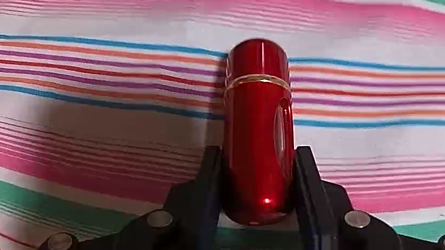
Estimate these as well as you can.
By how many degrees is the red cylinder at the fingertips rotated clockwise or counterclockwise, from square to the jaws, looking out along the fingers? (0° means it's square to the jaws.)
CW by 1 degree
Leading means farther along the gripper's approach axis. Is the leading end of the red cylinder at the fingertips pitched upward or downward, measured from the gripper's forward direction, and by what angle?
up by 46 degrees
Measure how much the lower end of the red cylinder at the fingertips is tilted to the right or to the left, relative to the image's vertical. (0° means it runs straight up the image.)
left by 1 degree
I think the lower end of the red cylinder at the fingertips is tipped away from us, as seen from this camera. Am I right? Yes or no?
no
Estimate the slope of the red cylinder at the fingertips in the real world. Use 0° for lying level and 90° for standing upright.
2 degrees
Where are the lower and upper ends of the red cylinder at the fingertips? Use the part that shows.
<257, 224> and <259, 39>
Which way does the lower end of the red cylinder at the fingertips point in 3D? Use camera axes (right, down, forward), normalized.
x=-0.06, y=0.94, z=-0.32
